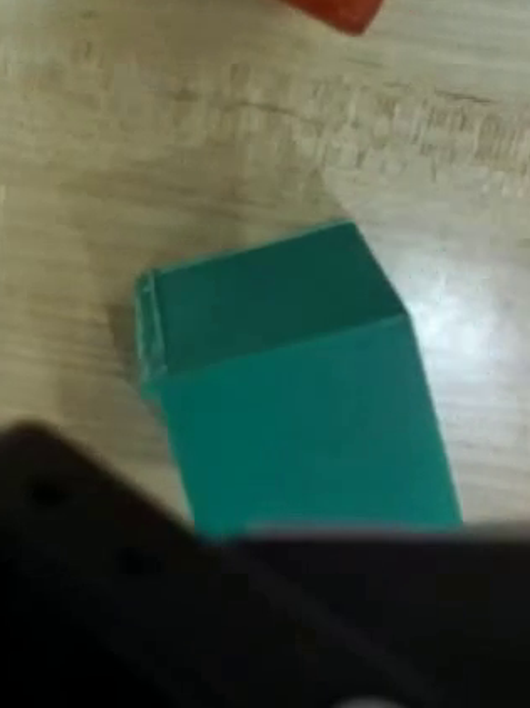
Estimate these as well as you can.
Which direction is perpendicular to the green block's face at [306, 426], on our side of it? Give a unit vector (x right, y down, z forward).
[0.05, 0.25, -0.97]
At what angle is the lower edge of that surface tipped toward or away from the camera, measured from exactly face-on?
Away from the camera by 18 degrees.
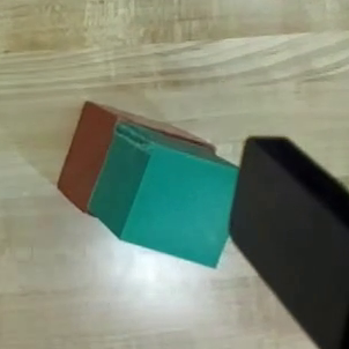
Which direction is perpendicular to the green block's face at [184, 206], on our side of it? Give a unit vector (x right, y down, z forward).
[0.37, 0.24, -0.90]
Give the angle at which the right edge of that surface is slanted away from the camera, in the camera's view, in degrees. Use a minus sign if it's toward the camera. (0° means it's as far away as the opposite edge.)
23
